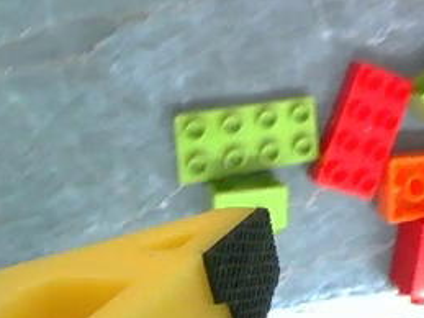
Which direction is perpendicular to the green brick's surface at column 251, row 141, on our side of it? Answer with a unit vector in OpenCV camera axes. (0.13, 0.13, -0.98)
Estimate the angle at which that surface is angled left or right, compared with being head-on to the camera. 10° right
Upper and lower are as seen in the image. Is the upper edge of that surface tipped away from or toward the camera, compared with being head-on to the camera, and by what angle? 6° toward
